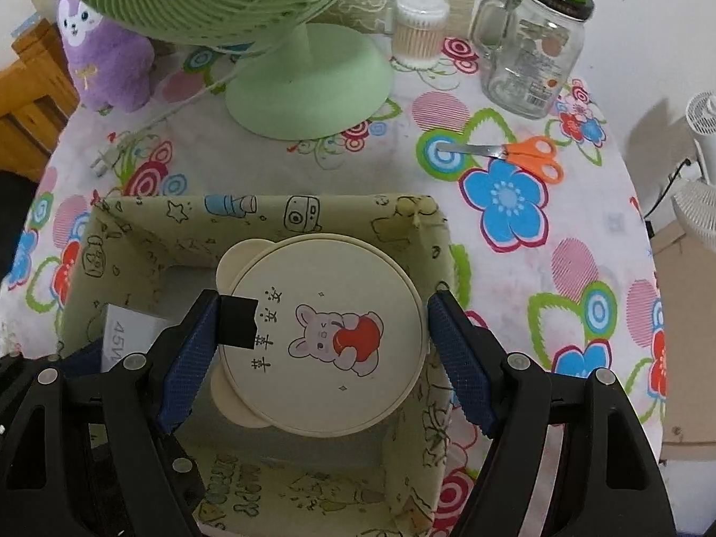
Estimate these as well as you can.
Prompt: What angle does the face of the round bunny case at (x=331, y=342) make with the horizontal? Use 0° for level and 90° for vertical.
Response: 9°

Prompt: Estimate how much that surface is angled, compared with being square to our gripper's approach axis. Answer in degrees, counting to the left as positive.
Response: -3

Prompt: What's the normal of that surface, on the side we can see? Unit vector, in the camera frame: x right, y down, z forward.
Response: x=0.14, y=-0.20, z=-0.97

